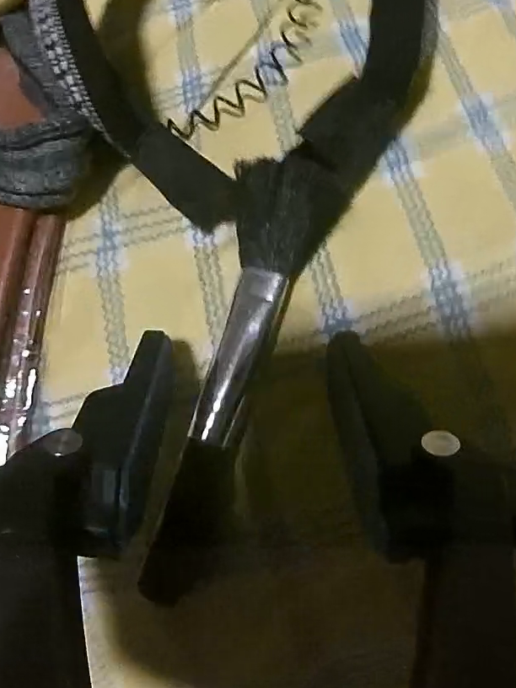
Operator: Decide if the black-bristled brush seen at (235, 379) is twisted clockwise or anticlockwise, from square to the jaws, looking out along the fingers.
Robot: Clockwise.
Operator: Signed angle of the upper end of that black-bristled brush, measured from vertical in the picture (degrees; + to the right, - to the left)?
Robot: 17
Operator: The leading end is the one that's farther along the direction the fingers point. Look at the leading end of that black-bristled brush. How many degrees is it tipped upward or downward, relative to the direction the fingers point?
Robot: 61° up.
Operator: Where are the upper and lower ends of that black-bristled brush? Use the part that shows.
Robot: (303, 148) and (162, 604)
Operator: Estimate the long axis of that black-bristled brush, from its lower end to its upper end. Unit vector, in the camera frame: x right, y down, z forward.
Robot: x=0.29, y=-0.96, z=0.00
